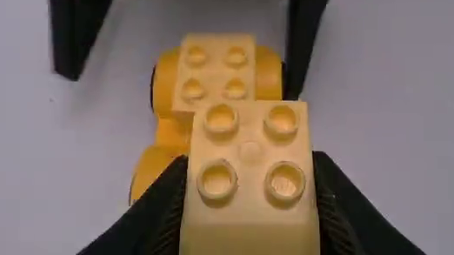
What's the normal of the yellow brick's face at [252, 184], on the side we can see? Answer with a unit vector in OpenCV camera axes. [-0.04, -0.43, -0.90]
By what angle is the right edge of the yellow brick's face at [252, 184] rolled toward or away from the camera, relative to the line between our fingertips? 1° away from the camera
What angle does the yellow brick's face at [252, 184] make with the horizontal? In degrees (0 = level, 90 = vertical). 1°
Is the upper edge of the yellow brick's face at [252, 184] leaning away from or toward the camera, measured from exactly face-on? away from the camera
